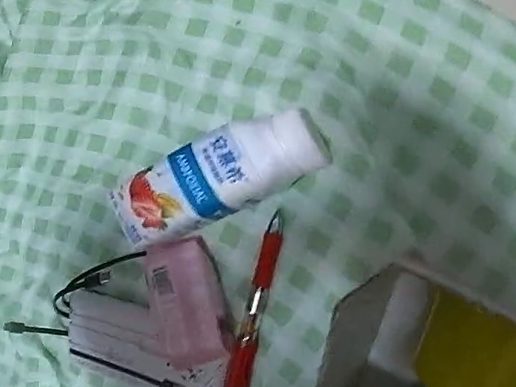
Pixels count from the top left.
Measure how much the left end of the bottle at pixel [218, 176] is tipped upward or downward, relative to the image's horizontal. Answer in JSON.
{"direction": "down", "degrees": 25}

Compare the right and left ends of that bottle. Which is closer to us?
the right end

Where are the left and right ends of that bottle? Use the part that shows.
[120, 228] and [320, 134]

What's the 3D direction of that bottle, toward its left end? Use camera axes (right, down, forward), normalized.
(-0.87, 0.42, 0.26)

